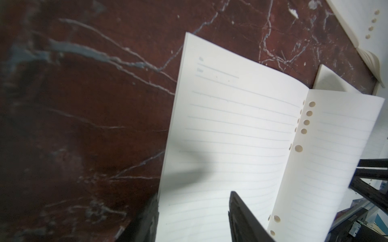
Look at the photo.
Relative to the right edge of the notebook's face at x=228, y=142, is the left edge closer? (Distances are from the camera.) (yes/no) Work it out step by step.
Normal (right, down, forward): x=0.42, y=0.23, z=-0.88
Result: yes
